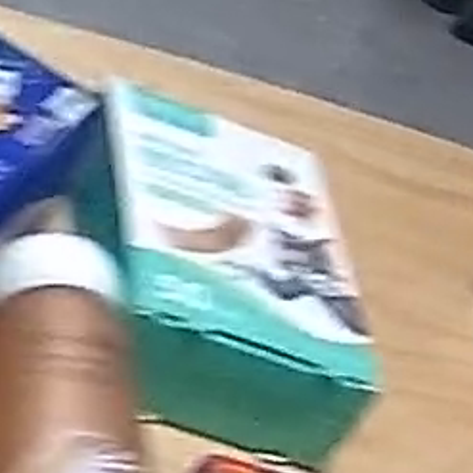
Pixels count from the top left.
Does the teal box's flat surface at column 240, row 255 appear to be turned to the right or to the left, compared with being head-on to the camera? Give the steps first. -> Normal (right, down, forward): [0.48, -0.73, -0.49]
Result: right
